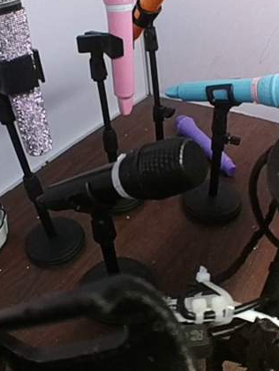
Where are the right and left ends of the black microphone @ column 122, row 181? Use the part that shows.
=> column 206, row 158 and column 38, row 205
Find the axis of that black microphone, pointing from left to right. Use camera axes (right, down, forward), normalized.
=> x=0.70, y=-0.18, z=-0.69
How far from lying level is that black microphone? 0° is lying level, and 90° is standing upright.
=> 30 deg.
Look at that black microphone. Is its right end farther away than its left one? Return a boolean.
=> False
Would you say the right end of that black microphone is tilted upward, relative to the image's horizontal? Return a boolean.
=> True
